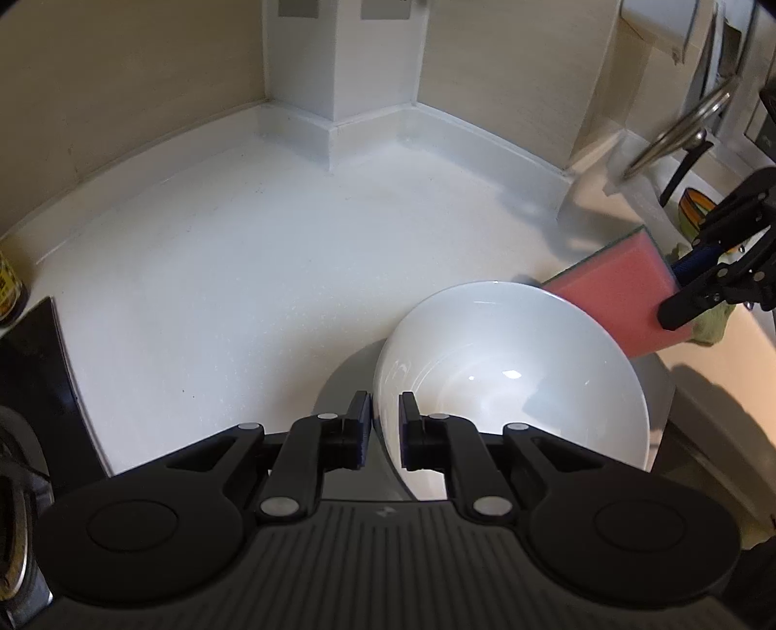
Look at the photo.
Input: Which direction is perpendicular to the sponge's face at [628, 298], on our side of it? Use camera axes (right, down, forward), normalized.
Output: (-0.52, 0.50, -0.69)
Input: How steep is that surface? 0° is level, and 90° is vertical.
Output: 79°
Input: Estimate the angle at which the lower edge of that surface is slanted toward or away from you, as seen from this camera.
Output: 27° away
